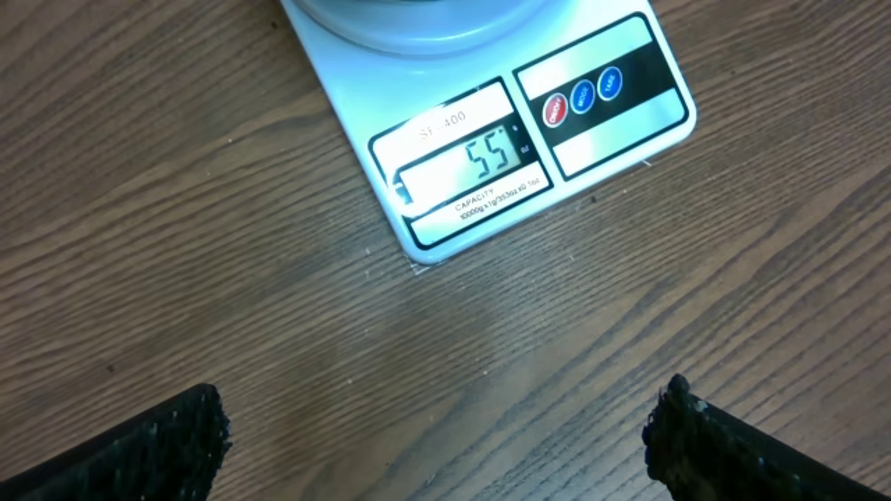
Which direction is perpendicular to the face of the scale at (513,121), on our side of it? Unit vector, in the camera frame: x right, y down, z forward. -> [0.05, 0.01, -1.00]
